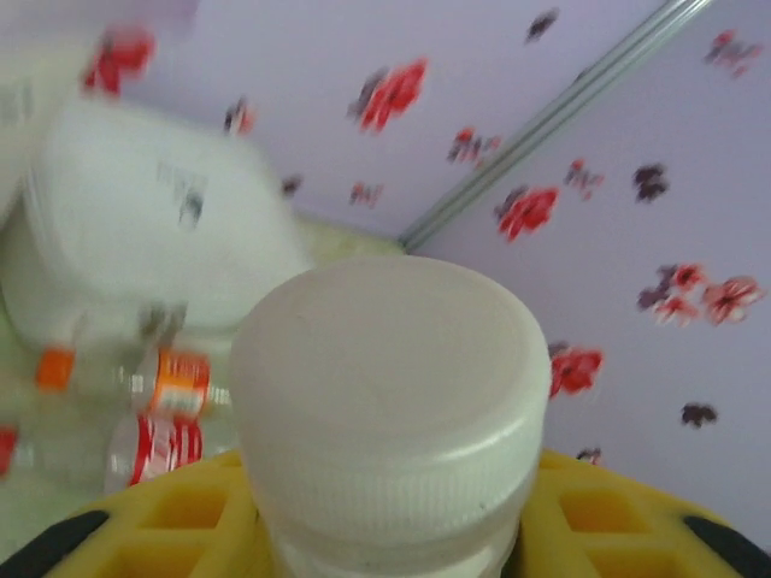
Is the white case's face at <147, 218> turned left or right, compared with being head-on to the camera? Right.
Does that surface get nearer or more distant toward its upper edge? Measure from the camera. More distant.
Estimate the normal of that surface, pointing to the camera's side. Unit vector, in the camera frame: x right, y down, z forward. x=0.68, y=-0.54, z=-0.50
